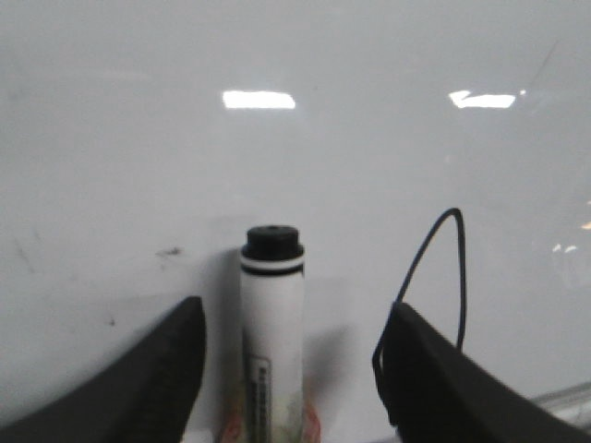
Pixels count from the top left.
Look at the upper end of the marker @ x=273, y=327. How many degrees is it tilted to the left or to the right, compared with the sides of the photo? 0°
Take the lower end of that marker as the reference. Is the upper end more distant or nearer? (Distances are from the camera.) nearer
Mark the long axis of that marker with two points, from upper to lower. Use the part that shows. x=272, y=225 and x=274, y=442
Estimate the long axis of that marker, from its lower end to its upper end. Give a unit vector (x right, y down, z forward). x=0.00, y=-0.98, z=-0.20
